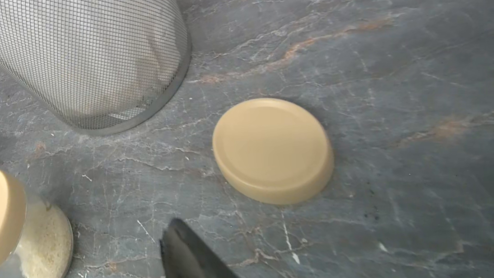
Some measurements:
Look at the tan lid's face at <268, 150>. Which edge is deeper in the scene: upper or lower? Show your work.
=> Normal (right, down, forward): (-0.16, -0.43, -0.89)
Result: Upper
